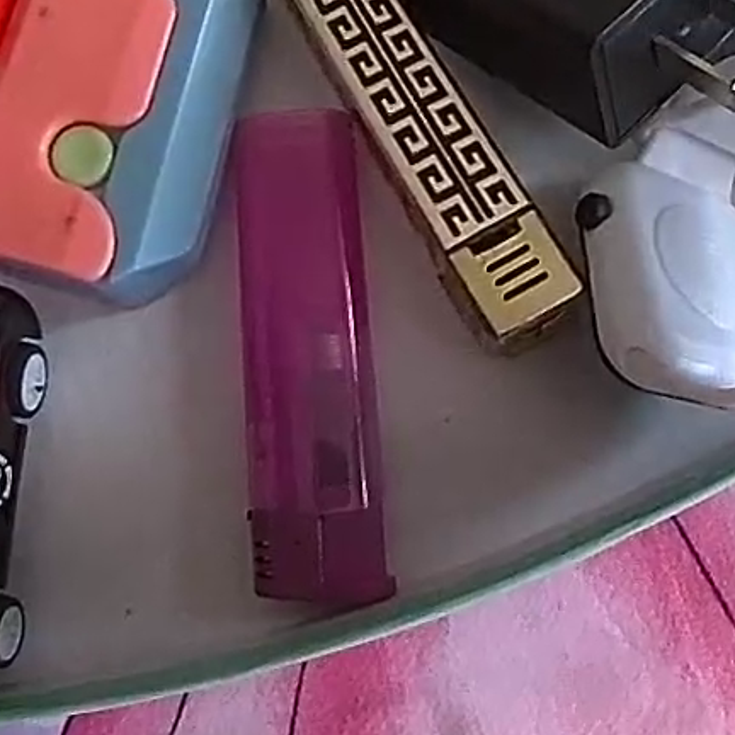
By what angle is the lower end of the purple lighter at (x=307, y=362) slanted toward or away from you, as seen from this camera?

Toward by 9 degrees.

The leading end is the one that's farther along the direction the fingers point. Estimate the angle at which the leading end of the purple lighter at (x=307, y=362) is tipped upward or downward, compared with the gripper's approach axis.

Up by 35 degrees.

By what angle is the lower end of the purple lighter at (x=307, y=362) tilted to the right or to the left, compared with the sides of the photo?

Right by 4 degrees.

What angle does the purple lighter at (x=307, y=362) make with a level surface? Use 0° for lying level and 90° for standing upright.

1 degree.

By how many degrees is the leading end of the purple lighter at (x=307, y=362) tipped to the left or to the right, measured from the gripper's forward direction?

Left by 5 degrees.

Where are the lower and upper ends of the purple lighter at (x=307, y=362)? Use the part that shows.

(x=325, y=608) and (x=293, y=112)

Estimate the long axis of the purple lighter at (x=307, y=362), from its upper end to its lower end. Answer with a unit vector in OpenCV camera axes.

x=0.08, y=0.99, z=-0.14

